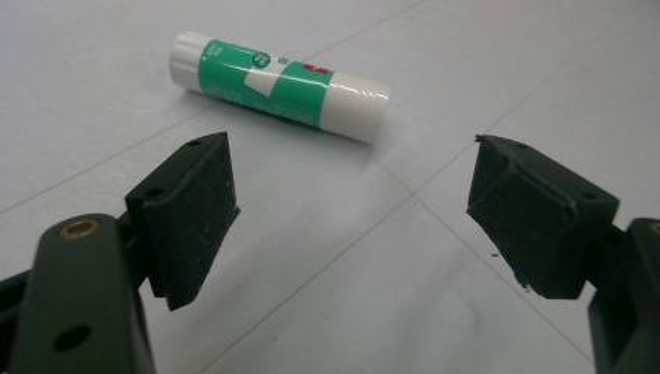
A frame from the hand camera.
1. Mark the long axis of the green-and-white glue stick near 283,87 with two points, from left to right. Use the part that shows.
170,52 and 382,118
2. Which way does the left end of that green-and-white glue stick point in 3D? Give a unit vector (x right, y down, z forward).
[-0.95, -0.31, 0.06]
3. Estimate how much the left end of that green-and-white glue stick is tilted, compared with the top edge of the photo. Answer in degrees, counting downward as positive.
-17
